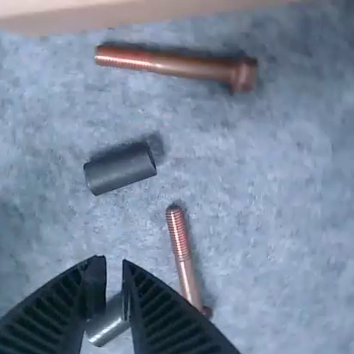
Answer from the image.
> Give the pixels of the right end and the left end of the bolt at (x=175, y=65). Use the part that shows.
(x=257, y=75) and (x=95, y=54)
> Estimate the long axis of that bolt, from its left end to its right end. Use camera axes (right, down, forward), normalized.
(0.99, 0.16, 0.00)
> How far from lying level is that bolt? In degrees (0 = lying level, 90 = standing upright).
5 deg
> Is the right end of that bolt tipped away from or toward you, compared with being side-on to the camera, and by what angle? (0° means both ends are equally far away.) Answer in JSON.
{"direction": "toward", "degrees": 3}
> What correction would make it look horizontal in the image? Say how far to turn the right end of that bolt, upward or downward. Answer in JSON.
{"turn": "up", "degrees": 8}
